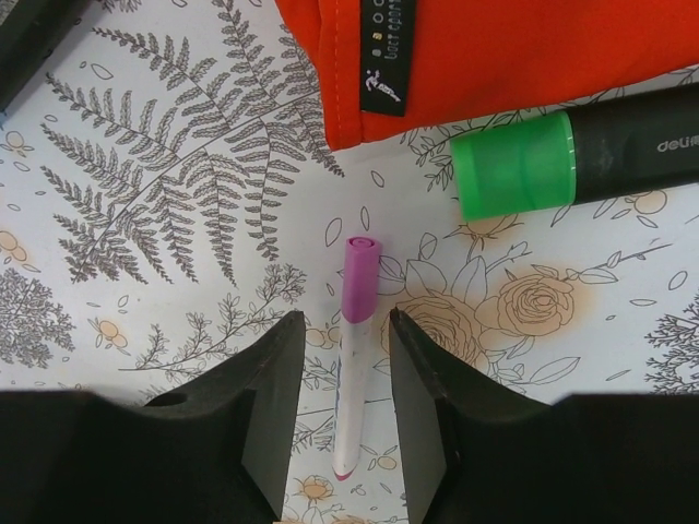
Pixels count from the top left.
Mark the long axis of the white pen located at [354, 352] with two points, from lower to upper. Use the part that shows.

[345, 480] and [363, 237]

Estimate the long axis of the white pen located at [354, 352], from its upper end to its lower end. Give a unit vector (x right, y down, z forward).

x=-0.05, y=0.87, z=0.49

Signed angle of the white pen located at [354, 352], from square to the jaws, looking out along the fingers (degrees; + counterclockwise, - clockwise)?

-3

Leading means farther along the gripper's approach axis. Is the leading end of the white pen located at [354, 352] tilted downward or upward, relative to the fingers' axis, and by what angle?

70 degrees upward.

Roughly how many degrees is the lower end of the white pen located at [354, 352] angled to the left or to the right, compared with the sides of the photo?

4 degrees to the left.

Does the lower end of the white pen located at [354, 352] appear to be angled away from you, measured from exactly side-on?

Yes.

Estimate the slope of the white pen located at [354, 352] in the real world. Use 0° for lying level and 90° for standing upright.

2 degrees.

